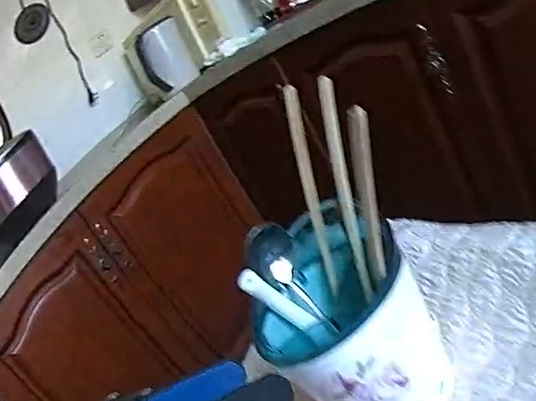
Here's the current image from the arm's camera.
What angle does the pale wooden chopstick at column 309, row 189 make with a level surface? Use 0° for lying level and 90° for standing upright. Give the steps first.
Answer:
Ends: lower column 336, row 294; upper column 289, row 84
Axis, upper to lower (right, down, forward): (0.28, 0.96, 0.07)
Up: (-0.55, -0.79, -0.27)
Result: 68 deg
